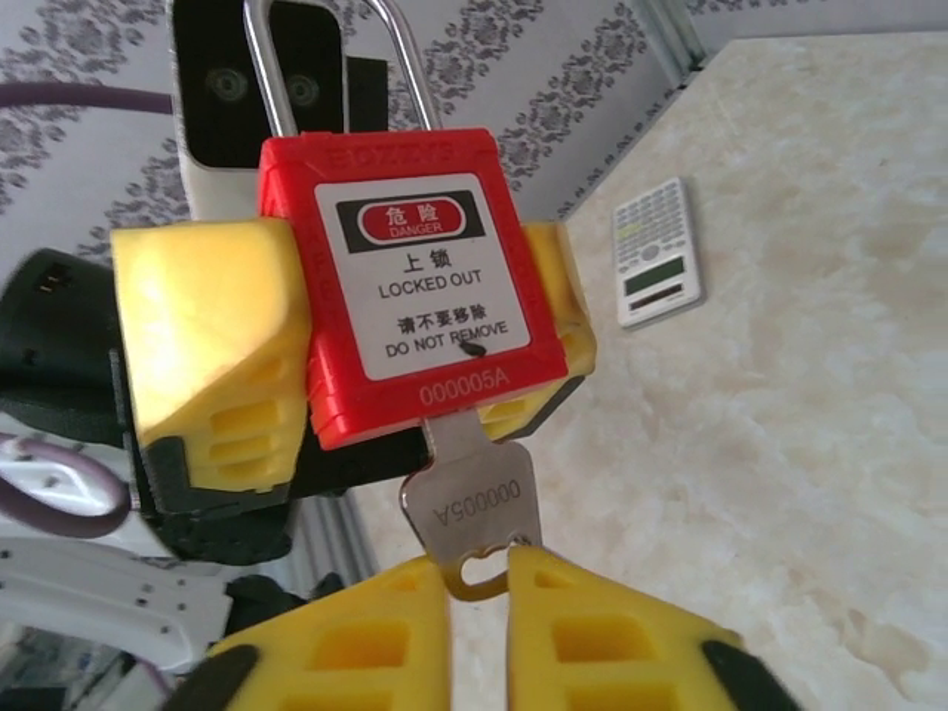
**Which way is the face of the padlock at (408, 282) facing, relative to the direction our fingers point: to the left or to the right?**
right

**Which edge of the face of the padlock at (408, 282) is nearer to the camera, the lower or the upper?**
lower

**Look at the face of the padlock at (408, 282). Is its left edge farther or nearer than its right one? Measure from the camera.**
nearer

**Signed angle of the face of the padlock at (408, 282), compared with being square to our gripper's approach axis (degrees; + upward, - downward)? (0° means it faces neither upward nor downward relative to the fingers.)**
39

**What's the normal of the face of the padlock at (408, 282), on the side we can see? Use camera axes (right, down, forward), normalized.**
[0.36, -0.23, -0.90]

